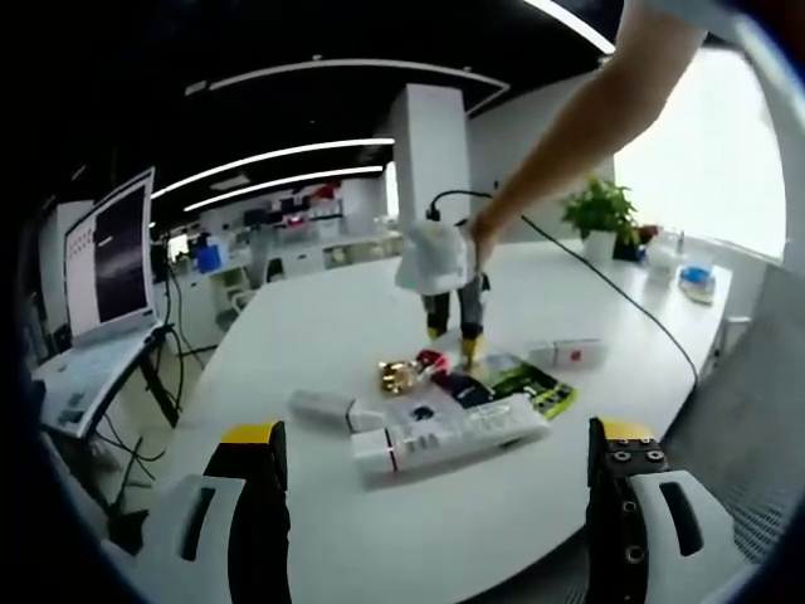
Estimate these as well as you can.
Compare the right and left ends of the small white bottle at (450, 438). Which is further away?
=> Right.
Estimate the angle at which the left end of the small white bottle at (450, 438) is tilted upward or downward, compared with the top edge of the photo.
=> Down by 14 degrees.
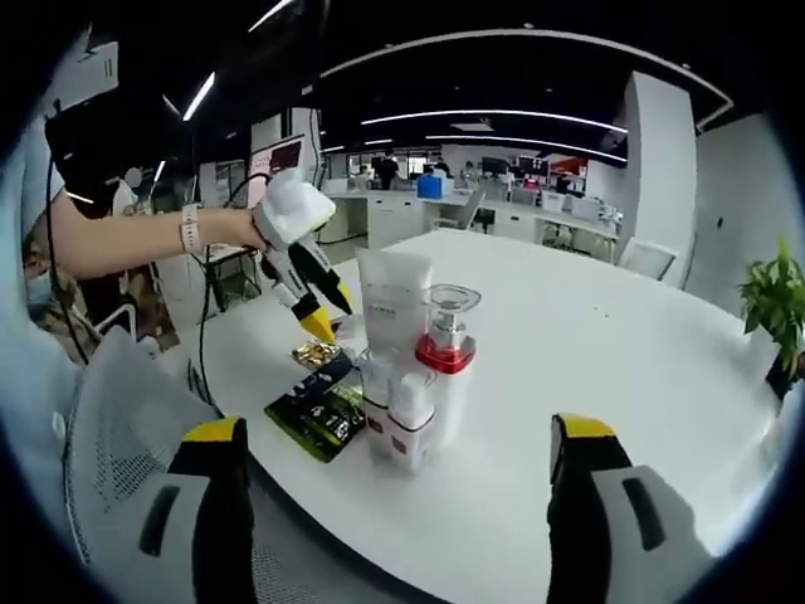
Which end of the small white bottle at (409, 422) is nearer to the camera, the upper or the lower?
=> Upper.
